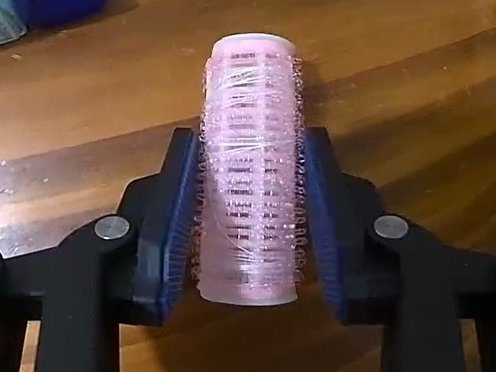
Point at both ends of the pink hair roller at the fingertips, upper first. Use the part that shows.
<251, 34> and <252, 305>
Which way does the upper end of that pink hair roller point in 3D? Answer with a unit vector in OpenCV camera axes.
[0.00, -1.00, 0.06]
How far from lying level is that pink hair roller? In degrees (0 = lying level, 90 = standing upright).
1 degree
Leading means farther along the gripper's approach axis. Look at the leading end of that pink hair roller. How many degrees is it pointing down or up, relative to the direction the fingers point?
up by 51 degrees
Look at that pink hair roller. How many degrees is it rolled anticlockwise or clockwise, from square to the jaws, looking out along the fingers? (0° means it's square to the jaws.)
0 degrees
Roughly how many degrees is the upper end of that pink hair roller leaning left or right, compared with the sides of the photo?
0 degrees
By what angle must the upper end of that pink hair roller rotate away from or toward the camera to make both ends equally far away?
turn it toward the camera by 6 degrees
